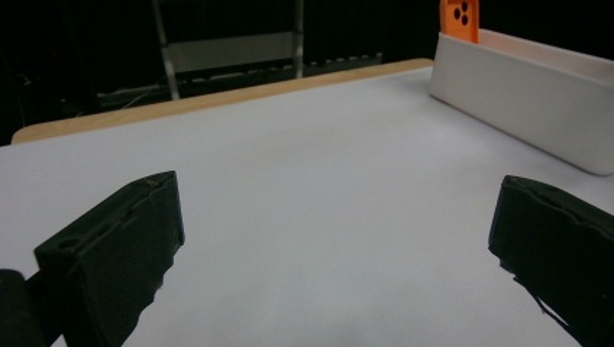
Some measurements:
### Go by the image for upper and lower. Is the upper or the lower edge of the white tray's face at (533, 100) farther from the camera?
the lower edge

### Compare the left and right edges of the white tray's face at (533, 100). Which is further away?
the left edge

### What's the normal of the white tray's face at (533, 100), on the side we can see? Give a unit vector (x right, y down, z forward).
(-0.86, 0.32, -0.39)

